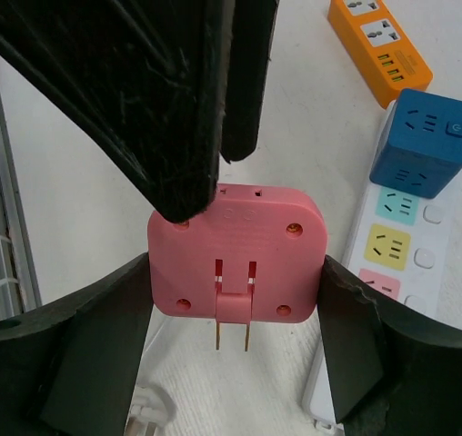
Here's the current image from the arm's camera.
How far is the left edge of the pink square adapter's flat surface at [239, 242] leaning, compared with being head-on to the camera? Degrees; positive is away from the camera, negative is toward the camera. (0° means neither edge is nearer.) 2
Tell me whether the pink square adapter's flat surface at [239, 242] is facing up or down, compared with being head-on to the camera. Down.
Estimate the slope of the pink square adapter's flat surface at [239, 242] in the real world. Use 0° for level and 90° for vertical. 46°.
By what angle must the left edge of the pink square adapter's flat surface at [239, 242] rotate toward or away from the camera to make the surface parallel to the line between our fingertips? 0°.
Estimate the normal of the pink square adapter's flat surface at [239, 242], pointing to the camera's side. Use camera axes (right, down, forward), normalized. [-0.06, 0.41, -0.91]
